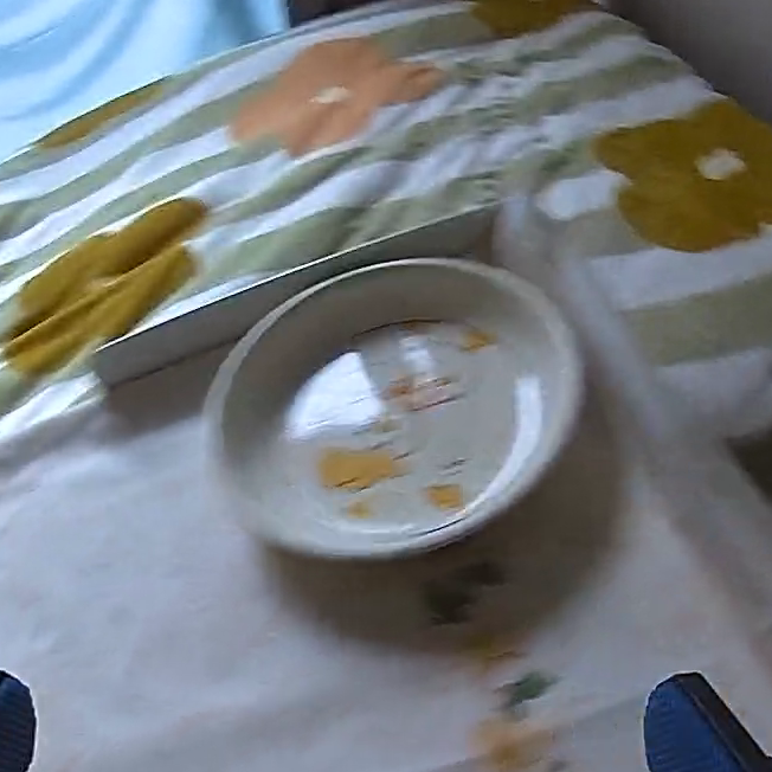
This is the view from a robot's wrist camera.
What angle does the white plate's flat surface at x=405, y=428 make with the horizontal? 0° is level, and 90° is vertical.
1°

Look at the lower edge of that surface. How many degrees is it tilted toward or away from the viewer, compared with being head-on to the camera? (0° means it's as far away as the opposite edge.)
toward by 37°

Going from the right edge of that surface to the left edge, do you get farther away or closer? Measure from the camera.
farther away

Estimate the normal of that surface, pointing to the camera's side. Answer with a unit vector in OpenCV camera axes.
[-0.25, -0.63, -0.74]

